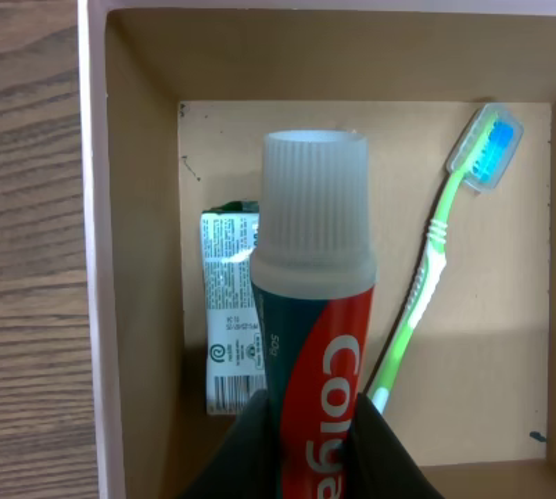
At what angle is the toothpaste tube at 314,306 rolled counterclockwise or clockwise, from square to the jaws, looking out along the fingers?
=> 1 degree clockwise
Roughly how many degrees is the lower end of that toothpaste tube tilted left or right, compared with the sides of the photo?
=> 1 degree left
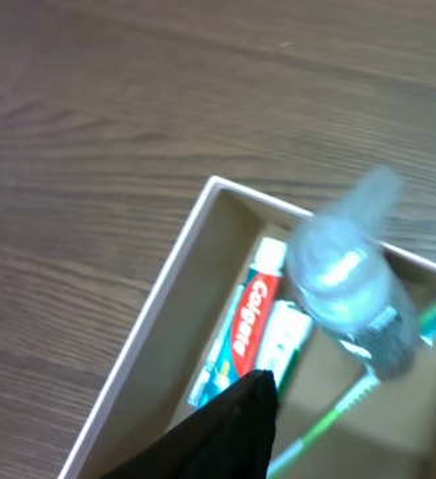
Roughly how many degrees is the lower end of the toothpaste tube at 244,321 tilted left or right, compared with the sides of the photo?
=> 23 degrees left
